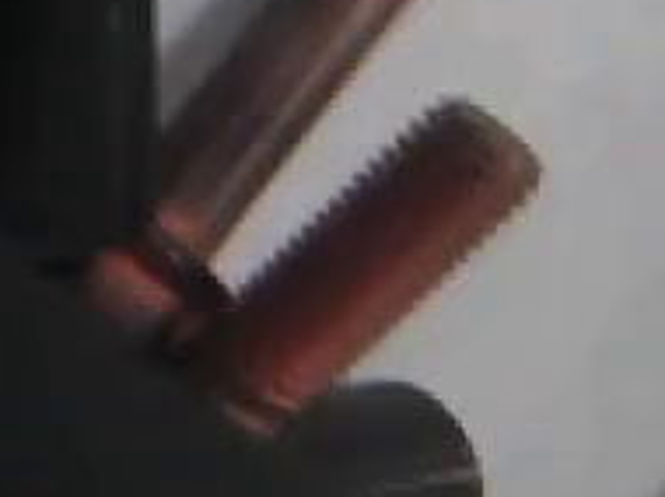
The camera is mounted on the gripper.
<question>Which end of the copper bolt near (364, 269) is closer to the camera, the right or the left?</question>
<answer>right</answer>
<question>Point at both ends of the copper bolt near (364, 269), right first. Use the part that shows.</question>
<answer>(506, 128) and (224, 407)</answer>
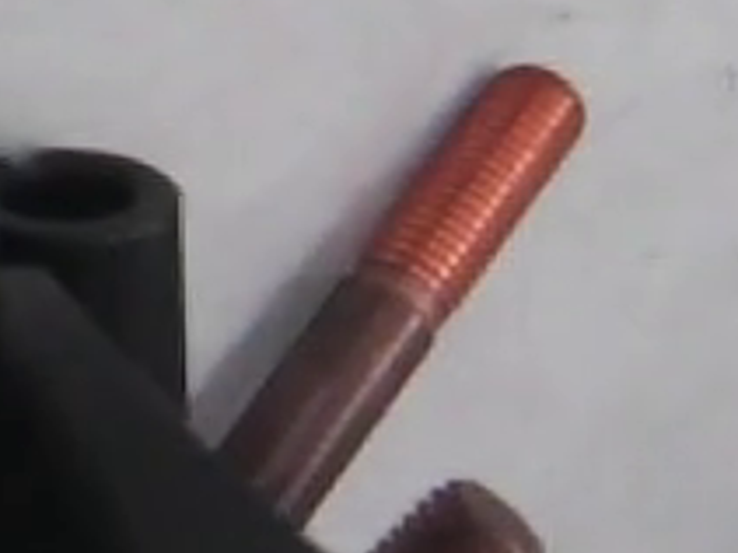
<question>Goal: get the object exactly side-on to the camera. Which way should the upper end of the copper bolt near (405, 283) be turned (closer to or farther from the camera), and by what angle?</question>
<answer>turn it 22 deg closer to the camera</answer>
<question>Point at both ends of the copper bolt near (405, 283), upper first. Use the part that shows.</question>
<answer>(552, 71) and (259, 494)</answer>
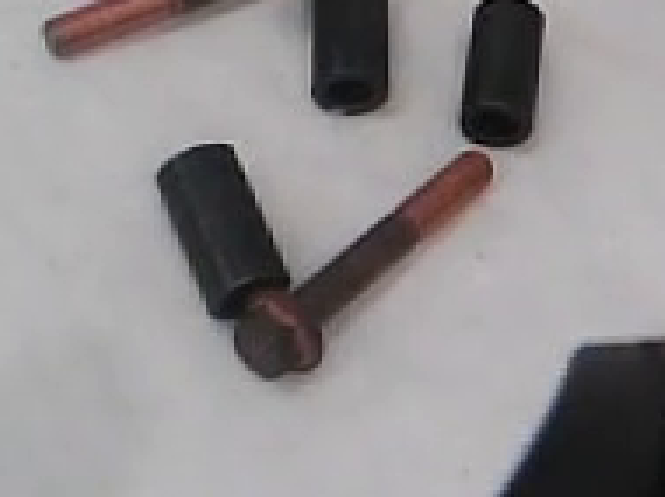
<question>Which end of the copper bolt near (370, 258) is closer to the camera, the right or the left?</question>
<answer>left</answer>
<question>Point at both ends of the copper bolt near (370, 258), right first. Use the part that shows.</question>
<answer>(490, 158) and (245, 362)</answer>
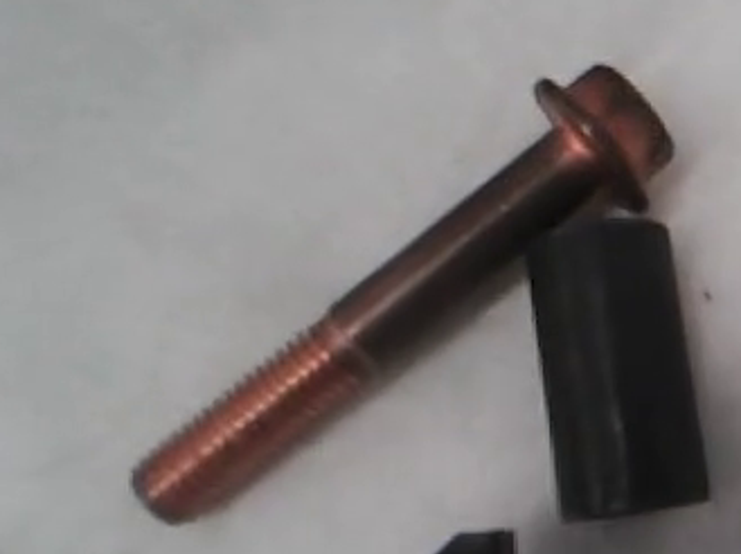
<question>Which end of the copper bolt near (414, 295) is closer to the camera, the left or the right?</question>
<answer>right</answer>
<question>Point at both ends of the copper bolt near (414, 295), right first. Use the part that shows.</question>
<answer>(645, 100) and (154, 512)</answer>
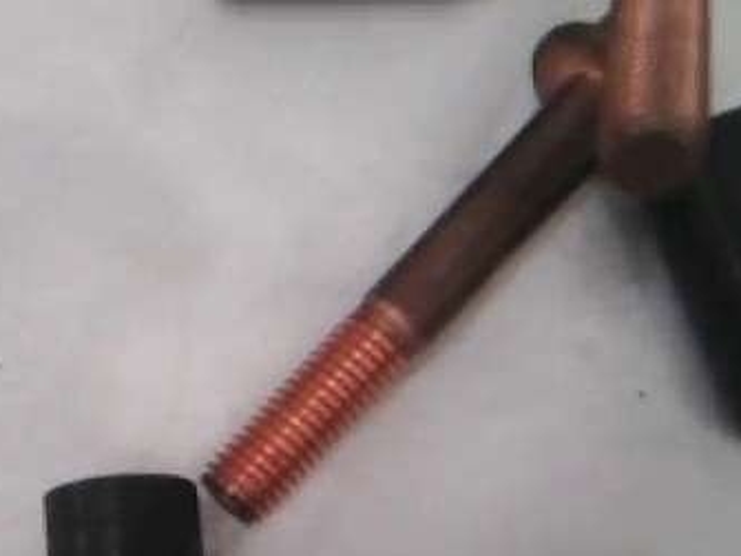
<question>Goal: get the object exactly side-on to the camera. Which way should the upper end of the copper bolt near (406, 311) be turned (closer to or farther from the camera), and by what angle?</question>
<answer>turn it 19 deg closer to the camera</answer>
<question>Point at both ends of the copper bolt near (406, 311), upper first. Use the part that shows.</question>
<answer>(618, 81) and (224, 508)</answer>
